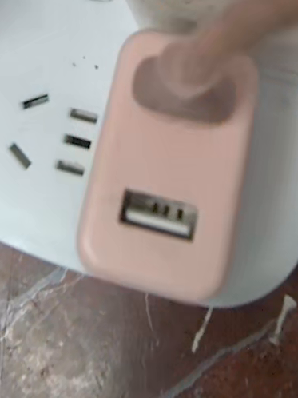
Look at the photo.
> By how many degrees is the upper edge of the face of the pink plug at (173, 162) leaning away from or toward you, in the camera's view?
0 deg.
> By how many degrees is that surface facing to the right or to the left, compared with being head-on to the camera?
1 deg left.
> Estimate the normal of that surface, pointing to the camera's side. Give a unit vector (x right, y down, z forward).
[-0.06, 0.05, -1.00]
